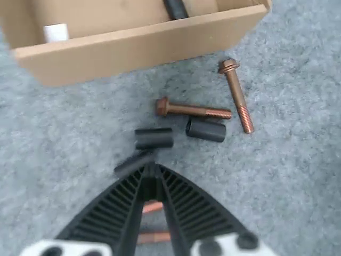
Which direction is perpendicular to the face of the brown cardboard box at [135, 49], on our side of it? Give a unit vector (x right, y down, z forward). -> x=0.26, y=0.96, z=-0.10
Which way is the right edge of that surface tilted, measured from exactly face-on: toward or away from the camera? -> Away.
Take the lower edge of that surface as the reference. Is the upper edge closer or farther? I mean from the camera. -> Closer.
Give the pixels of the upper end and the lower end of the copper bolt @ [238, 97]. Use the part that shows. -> [226, 60] and [250, 133]
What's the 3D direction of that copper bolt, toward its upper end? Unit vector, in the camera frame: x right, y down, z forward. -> x=-0.32, y=-0.95, z=-0.01
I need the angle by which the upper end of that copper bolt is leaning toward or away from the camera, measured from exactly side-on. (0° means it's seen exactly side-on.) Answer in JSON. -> {"direction": "away", "degrees": 1}
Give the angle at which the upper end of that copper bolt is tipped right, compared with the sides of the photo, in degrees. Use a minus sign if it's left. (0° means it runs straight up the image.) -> -18
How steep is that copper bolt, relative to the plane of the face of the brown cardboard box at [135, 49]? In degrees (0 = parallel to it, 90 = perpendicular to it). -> 83 degrees.
